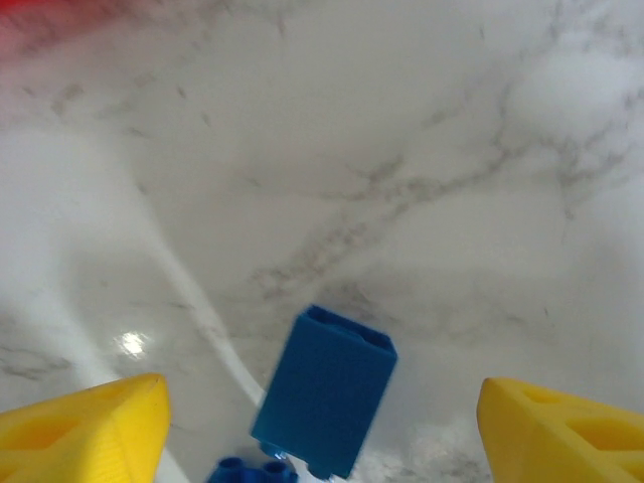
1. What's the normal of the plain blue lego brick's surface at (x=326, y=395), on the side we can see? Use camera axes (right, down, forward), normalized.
x=-0.08, y=-0.06, z=-0.99
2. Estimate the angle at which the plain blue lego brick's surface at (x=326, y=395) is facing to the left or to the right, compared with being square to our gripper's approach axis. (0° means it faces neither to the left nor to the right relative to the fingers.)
5 degrees left
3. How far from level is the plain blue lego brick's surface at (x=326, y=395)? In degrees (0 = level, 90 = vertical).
1 degree
